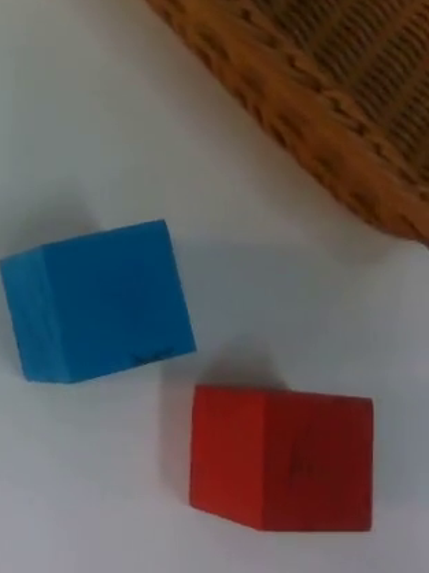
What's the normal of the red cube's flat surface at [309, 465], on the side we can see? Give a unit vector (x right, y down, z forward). x=0.53, y=-0.08, z=-0.84
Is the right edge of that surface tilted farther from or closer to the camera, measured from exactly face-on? Farther from the camera.
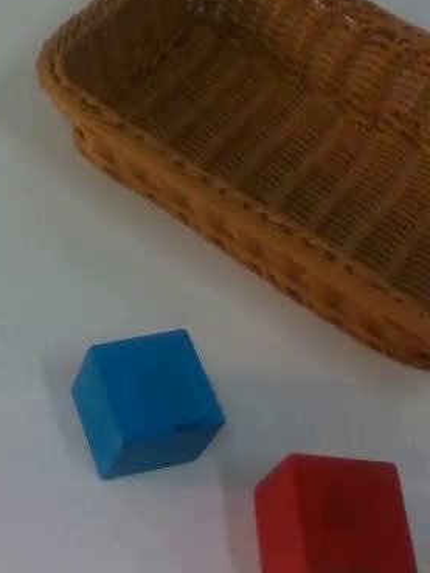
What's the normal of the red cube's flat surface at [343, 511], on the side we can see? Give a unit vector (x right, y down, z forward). x=0.30, y=-0.52, z=-0.80
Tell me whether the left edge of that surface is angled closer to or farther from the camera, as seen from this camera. Closer to the camera.
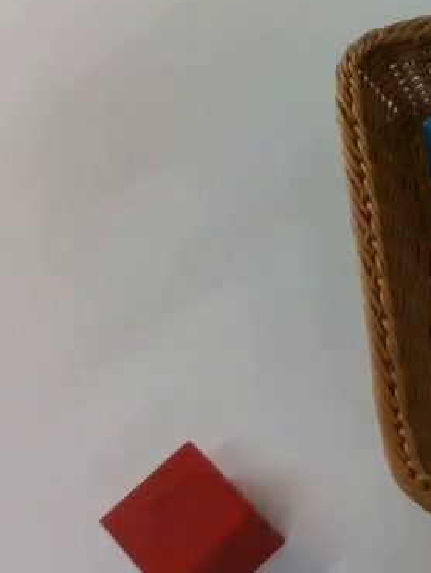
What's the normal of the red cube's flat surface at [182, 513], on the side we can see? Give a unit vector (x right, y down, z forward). x=-0.31, y=-0.51, z=-0.80
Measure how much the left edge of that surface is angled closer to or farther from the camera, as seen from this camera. Farther from the camera by 21°.
